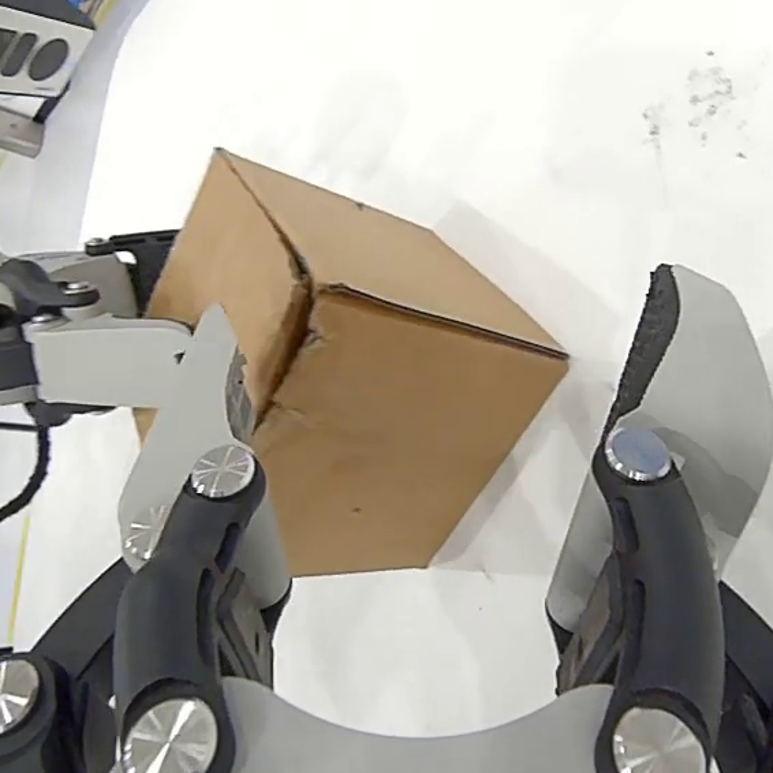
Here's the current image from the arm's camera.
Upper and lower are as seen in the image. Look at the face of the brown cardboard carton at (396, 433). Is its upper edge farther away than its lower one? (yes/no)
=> no
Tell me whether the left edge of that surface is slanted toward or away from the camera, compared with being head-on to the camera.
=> toward
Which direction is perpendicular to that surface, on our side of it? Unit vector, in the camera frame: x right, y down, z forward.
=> x=0.35, y=0.61, z=-0.71
